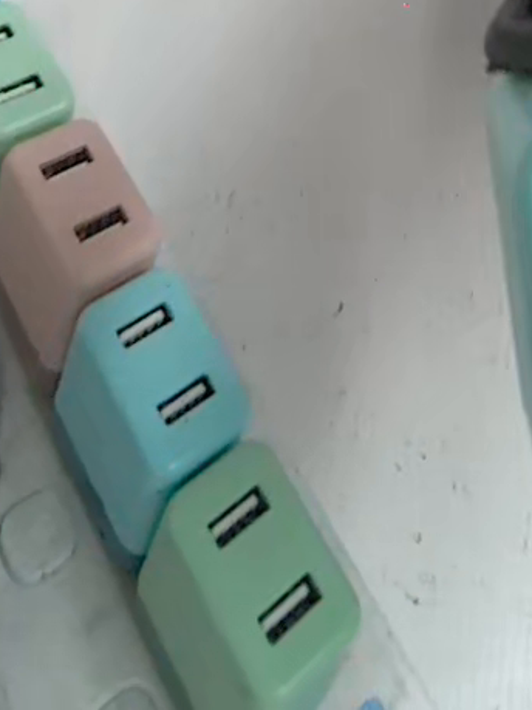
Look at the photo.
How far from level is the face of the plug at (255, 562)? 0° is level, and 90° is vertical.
2°
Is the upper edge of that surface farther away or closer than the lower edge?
farther away
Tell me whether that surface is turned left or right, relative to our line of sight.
right
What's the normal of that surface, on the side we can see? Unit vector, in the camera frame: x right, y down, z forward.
x=0.17, y=-0.44, z=-0.88
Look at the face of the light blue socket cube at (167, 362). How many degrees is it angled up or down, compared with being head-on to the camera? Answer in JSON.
{"direction": "up", "degrees": 26}
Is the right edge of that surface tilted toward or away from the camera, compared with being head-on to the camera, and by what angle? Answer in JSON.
{"direction": "away", "degrees": 8}
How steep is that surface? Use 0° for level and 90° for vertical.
1°
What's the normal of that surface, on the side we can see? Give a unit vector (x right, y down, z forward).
x=0.18, y=-0.45, z=-0.88
